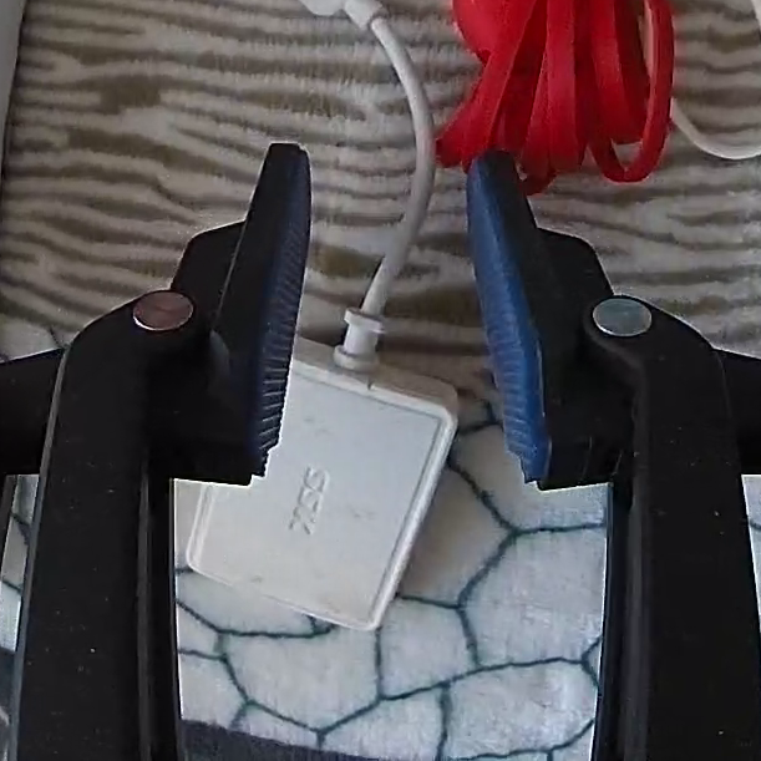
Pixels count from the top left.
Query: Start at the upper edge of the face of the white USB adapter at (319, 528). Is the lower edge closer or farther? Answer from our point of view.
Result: farther
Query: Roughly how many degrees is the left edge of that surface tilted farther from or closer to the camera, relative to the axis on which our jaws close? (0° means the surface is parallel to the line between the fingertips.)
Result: 12 degrees farther from the camera
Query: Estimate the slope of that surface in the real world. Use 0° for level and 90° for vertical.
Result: 2 degrees
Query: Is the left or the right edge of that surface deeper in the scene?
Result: the left edge
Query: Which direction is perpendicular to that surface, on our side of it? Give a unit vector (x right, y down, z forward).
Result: [-0.21, 0.17, -0.96]
